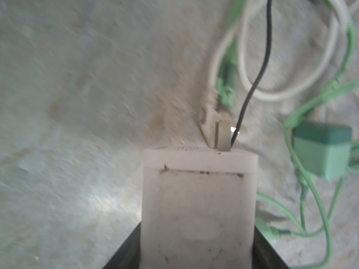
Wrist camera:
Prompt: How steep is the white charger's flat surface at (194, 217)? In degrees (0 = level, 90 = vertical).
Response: 14 degrees.

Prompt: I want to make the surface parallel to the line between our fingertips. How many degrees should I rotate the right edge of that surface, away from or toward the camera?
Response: Turn it toward the camera by 1 degree.

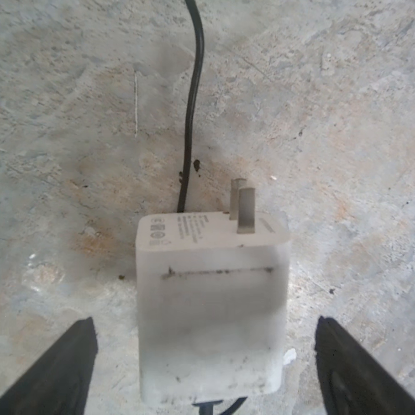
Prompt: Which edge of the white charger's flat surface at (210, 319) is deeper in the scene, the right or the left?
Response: The right edge.

